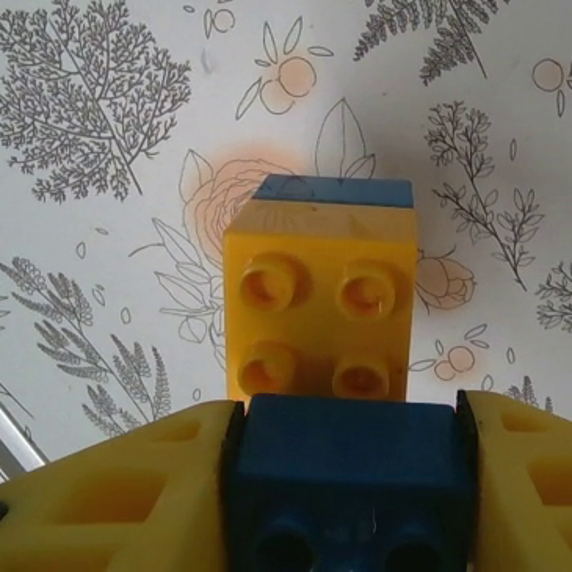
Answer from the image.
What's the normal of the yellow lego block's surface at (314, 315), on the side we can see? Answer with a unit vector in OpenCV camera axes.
(-0.15, 0.34, -0.93)
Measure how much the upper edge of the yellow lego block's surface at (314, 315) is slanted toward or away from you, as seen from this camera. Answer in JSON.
{"direction": "toward", "degrees": 23}
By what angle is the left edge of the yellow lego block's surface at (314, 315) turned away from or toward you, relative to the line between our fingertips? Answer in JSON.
{"direction": "away", "degrees": 4}
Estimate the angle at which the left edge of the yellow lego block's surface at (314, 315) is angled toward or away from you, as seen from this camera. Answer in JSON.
{"direction": "away", "degrees": 7}
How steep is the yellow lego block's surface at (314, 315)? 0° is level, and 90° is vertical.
5°.
